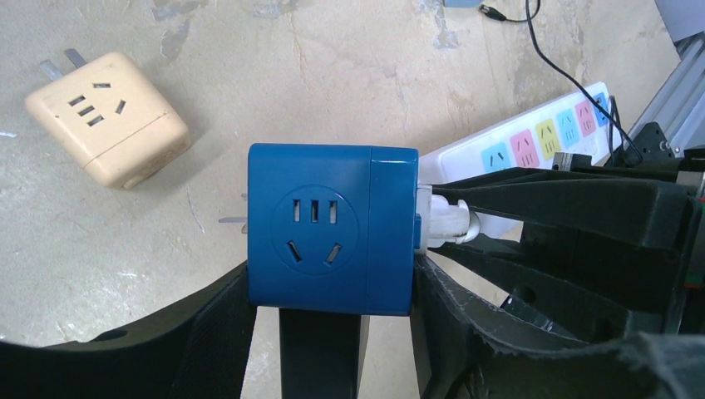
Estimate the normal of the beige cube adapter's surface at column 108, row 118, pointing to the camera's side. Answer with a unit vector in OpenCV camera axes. (0.39, -0.02, -0.92)
